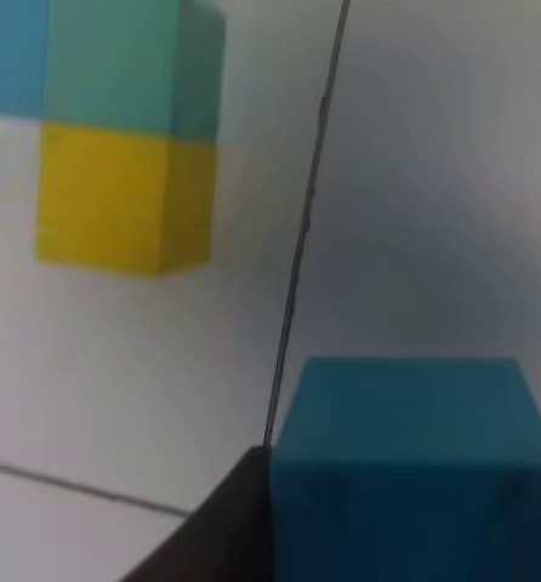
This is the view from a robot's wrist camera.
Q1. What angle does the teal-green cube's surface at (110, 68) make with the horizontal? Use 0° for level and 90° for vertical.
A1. 14°

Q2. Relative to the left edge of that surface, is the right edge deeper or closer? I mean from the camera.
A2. Closer

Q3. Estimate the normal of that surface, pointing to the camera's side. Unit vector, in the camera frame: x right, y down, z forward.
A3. [-0.10, 0.10, -0.99]

